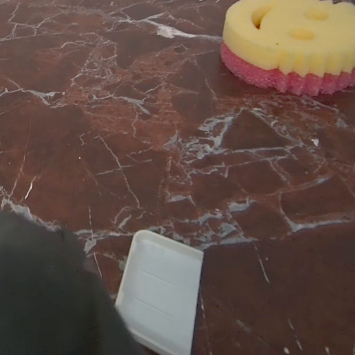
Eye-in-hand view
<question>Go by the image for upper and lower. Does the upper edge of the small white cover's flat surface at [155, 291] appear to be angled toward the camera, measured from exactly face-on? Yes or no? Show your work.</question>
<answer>Normal (right, down, forward): [0.29, -0.47, -0.83]
Result: no</answer>
